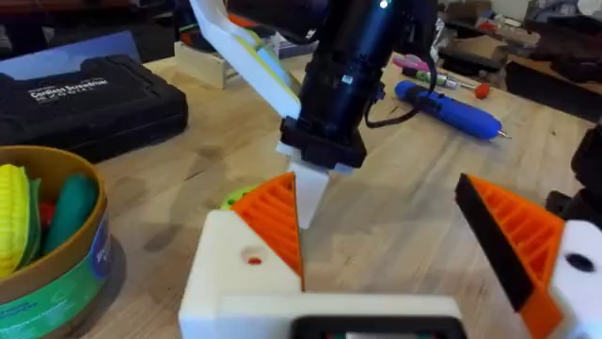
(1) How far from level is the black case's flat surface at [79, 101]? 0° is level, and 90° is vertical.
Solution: 1 degree
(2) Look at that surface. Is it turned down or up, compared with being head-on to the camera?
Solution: up
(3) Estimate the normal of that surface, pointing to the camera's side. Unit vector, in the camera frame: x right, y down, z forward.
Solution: (0.17, -0.78, -0.60)
